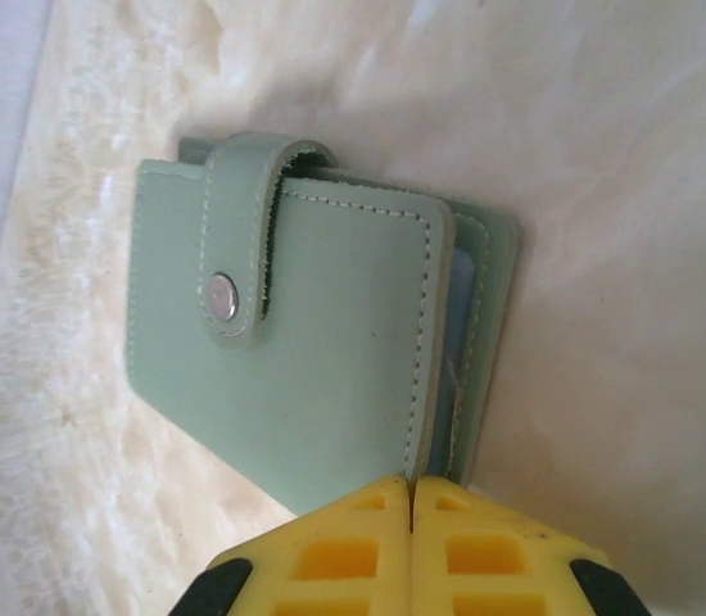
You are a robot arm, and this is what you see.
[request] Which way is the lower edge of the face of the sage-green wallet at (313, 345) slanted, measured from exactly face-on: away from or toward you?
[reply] away from me
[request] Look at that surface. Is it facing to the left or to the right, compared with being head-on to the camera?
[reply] to the left
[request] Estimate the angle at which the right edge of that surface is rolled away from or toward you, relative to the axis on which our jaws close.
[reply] toward me by 37°
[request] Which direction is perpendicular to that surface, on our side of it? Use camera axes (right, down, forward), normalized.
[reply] (-0.69, 0.15, -0.71)
